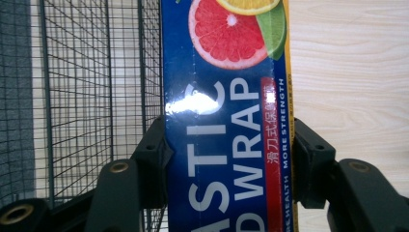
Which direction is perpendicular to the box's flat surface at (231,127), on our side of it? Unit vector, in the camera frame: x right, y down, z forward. x=-0.05, y=-0.05, z=-1.00
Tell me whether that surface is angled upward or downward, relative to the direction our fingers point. up
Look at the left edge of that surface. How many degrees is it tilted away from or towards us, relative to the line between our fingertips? 3 degrees away
